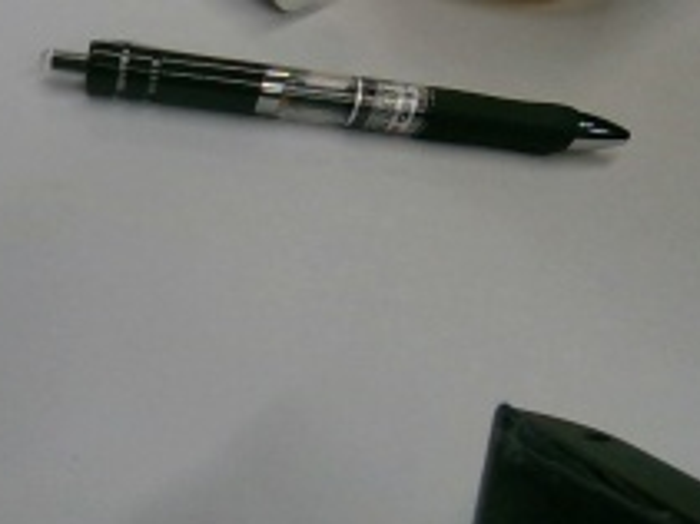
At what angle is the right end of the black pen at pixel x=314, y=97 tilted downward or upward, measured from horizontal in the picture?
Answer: 8 deg down
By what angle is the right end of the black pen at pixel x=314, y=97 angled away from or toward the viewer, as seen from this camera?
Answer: 18 deg away
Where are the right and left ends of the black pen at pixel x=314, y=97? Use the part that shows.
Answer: x=627, y=140 and x=50, y=61
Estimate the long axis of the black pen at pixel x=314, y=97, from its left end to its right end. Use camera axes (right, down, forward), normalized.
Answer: x=0.92, y=0.16, z=0.36
